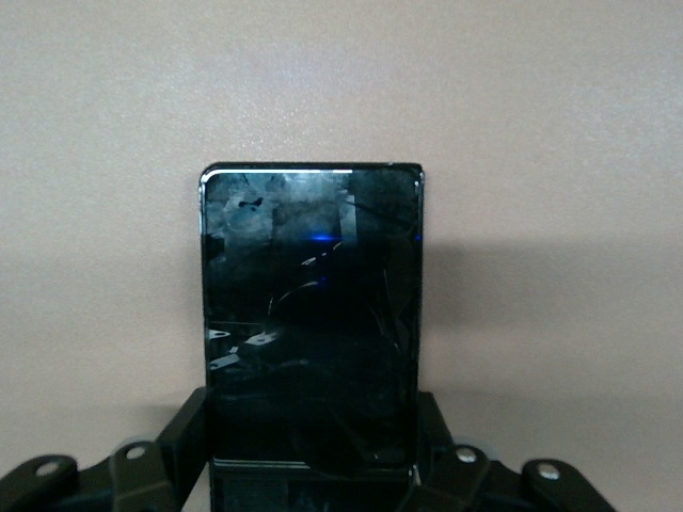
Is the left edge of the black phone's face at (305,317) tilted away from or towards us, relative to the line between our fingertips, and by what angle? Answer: 1° away from us
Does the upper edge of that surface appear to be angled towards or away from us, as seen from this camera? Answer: towards us
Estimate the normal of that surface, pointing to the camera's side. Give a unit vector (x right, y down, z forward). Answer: (-0.01, 0.10, -0.99)
